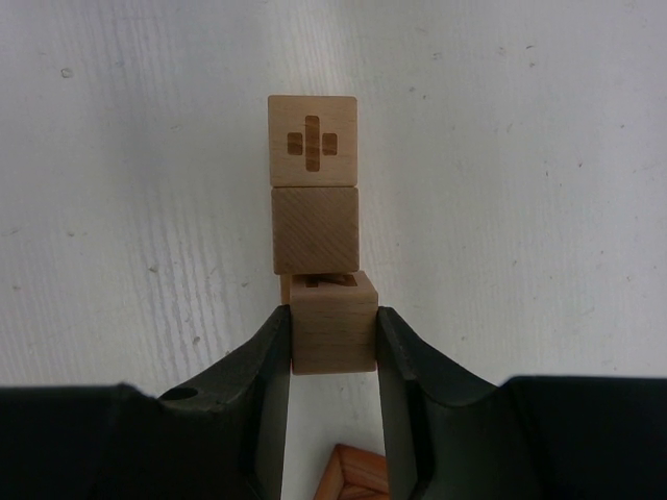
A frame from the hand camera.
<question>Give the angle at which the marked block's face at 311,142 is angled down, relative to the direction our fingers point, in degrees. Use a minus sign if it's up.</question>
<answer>-44</answer>
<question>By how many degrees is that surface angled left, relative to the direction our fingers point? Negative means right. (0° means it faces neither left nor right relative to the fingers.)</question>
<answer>-12</answer>
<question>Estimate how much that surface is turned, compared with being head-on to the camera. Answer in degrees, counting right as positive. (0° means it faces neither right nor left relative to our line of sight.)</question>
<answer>5</answer>
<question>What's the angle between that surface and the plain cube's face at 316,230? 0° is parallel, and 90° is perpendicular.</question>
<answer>2°</answer>
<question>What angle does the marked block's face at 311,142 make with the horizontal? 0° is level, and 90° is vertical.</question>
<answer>2°</answer>
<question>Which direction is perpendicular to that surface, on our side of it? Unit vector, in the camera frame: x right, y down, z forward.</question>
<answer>(0.13, 0.09, -0.99)</answer>
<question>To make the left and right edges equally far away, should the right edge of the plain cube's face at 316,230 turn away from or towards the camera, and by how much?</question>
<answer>turn it towards the camera by 4°</answer>
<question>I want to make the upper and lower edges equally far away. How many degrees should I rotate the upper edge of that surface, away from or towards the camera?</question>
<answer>turn it away from the camera by 4°</answer>
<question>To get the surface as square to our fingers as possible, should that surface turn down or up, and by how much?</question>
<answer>turn it down by 43°</answer>
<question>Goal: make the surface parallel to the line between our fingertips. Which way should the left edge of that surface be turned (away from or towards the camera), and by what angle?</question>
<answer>turn it away from the camera by 7°</answer>
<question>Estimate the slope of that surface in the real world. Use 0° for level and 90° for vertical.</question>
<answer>1°</answer>
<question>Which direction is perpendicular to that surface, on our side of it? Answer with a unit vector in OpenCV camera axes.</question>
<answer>(0.11, 0.11, -0.99)</answer>
